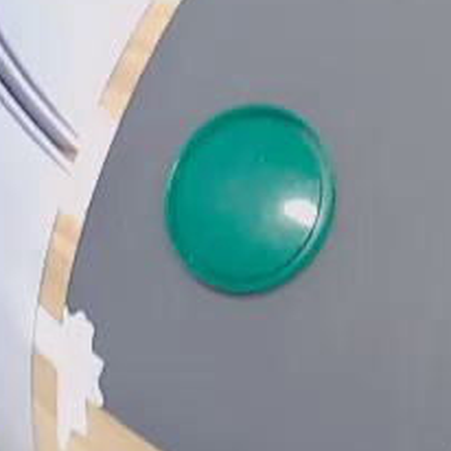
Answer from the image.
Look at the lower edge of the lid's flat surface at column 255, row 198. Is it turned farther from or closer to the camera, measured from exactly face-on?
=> Closer.
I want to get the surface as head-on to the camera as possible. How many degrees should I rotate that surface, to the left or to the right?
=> Turn it 25 degrees right.
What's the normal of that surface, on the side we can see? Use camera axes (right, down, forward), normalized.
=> x=-0.44, y=-0.34, z=-0.83
